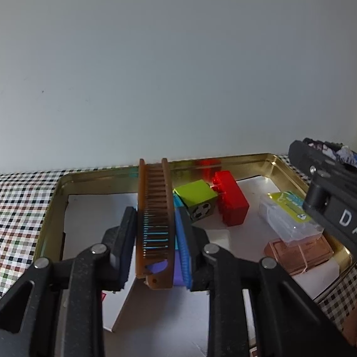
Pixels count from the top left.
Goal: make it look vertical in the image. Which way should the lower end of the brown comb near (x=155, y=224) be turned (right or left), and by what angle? turn it right by 1 deg
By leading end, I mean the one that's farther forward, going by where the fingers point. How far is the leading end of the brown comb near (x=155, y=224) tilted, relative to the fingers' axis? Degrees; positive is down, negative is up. -37
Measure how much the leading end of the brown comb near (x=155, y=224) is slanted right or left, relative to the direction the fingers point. right by 1 deg
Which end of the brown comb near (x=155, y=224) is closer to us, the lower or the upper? the lower end
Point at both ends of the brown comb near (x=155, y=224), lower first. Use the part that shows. (x=154, y=289) and (x=156, y=158)
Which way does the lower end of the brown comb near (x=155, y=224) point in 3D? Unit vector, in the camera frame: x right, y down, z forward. (0.06, 0.83, -0.55)
